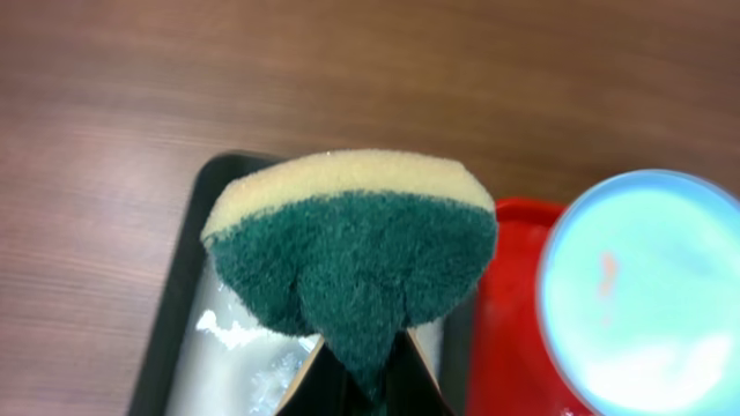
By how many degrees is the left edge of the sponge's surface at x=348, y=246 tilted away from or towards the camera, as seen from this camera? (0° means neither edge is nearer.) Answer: 1° towards
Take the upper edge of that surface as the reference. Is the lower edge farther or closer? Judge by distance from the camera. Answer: farther
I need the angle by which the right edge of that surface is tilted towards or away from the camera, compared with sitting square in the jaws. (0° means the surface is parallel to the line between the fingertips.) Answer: 4° away
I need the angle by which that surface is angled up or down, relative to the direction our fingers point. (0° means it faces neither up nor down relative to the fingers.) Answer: 2° up
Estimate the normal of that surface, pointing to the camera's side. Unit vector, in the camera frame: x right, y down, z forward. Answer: (0.07, 0.41, -0.91)
